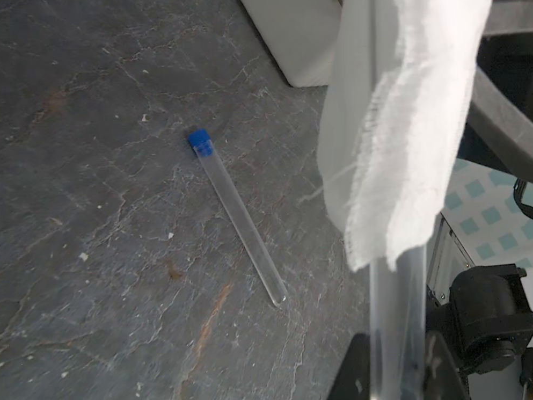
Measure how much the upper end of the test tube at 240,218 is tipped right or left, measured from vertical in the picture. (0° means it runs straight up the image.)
Left by 27°.
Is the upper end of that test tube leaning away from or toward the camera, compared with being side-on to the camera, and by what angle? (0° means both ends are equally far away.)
Away by 6°.
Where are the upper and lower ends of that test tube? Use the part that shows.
195,130 and 284,303
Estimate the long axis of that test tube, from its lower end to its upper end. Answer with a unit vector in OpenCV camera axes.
[-0.47, -0.88, 0.10]
